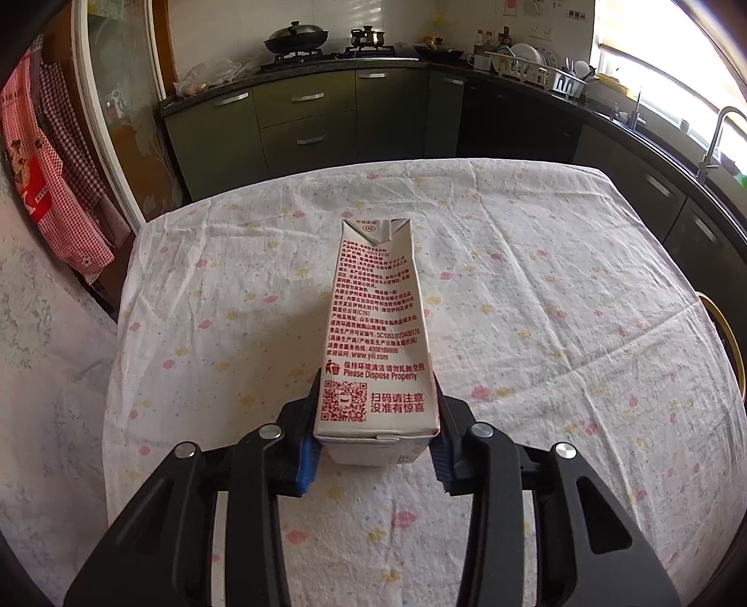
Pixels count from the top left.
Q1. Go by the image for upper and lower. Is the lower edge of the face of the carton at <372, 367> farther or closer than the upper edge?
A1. closer

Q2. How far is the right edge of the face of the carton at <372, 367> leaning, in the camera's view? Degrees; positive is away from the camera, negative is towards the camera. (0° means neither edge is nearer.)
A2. 2

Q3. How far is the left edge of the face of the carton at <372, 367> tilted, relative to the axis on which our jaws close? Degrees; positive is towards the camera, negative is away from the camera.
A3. 1

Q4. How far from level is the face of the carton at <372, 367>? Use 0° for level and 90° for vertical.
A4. 3 degrees

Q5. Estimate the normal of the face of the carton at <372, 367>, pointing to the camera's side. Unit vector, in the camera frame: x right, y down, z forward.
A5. x=0.03, y=-0.65, z=-0.76

